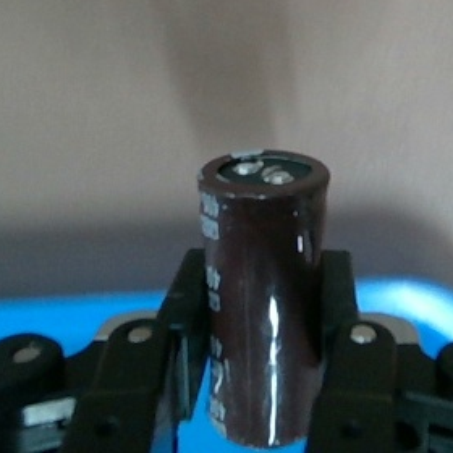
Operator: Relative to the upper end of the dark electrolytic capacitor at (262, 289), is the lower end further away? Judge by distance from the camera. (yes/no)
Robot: yes
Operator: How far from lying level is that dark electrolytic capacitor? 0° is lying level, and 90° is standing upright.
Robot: 5 degrees
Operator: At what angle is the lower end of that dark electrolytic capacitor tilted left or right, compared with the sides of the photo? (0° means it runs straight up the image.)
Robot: 0 degrees
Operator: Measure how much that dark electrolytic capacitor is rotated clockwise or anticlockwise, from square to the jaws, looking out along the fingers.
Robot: clockwise by 2 degrees
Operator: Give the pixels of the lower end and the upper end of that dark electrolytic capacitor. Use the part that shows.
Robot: (261, 447) and (262, 150)
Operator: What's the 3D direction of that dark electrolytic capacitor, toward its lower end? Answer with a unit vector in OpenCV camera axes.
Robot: (0.02, 0.93, 0.37)
